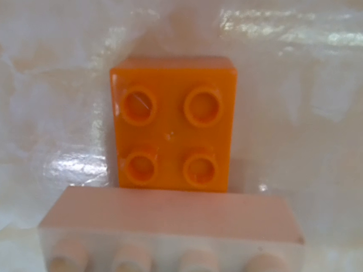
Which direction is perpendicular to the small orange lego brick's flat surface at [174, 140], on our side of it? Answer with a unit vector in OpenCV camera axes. x=-0.03, y=0.37, z=-0.93
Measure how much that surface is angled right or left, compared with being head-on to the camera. Left by 3 degrees.
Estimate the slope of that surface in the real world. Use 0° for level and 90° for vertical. 3 degrees.
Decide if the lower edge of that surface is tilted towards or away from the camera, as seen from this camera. Away.
